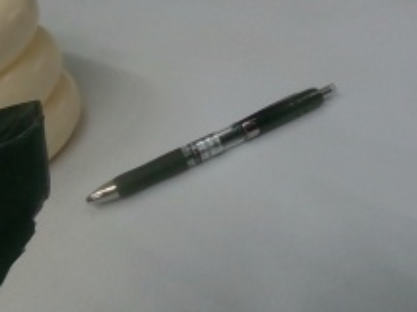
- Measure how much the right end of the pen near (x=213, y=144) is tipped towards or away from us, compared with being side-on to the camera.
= 12° away
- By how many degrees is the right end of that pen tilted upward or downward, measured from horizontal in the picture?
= 25° up
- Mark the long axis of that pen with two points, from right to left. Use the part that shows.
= (x=334, y=86) and (x=88, y=203)
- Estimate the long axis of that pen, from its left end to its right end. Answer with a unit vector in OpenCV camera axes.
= [0.89, -0.42, 0.17]
